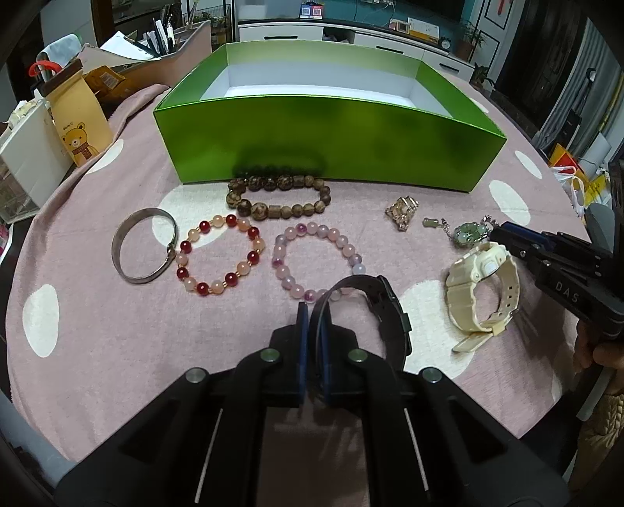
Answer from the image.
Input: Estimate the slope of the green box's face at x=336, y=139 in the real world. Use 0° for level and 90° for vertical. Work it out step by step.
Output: Normal (right, down, forward): x=0.05, y=0.89, z=-0.46
Up: x=0.08, y=-0.47, z=-0.88
Result: 90 degrees
